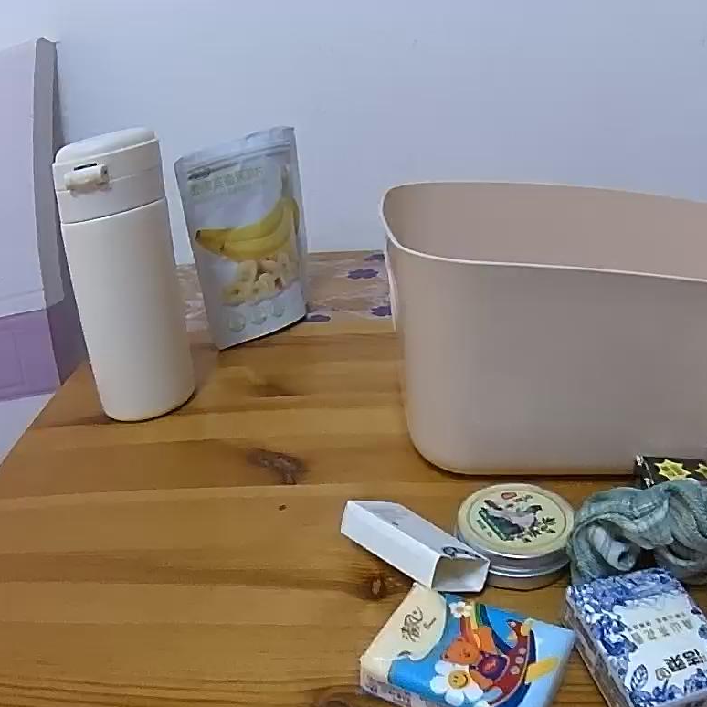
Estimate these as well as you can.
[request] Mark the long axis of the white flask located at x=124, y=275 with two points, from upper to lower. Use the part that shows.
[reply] x=106, y=134 and x=152, y=416
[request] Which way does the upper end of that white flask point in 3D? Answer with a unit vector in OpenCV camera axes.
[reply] (-0.03, -0.90, -0.44)
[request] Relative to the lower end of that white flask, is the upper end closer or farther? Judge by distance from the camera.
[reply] Closer.
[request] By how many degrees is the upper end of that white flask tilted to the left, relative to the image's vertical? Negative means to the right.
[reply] 9
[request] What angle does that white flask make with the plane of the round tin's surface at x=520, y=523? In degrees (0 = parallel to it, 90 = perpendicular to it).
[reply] 86 deg.
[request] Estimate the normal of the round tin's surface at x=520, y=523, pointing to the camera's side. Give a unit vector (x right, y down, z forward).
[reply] (-0.08, -0.91, -0.40)
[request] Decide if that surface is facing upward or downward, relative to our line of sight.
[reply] Up.
